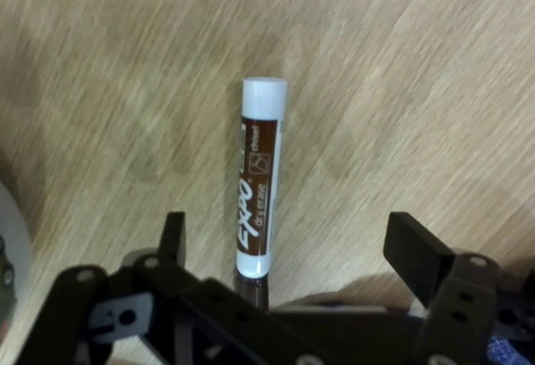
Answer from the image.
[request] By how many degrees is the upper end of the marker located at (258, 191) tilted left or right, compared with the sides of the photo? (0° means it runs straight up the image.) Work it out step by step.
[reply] Ends: upper (265, 77); lower (251, 306)
Result: Right by 4 degrees
